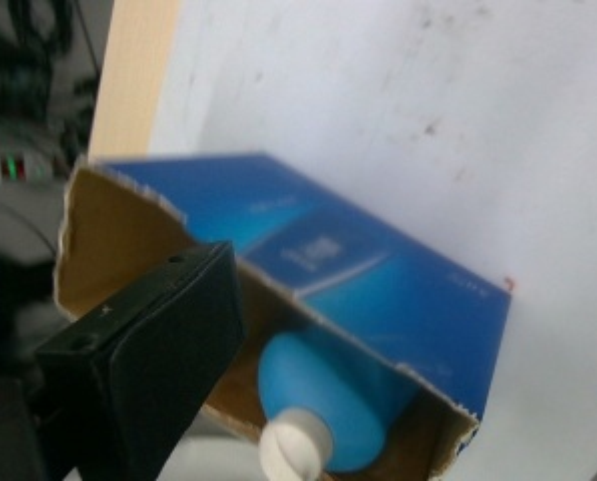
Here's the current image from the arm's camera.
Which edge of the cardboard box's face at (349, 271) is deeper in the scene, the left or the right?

Right.

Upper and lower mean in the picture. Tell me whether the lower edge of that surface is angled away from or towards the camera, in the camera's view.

Towards.

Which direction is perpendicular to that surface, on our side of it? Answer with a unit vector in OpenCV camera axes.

x=0.35, y=-0.83, z=-0.44

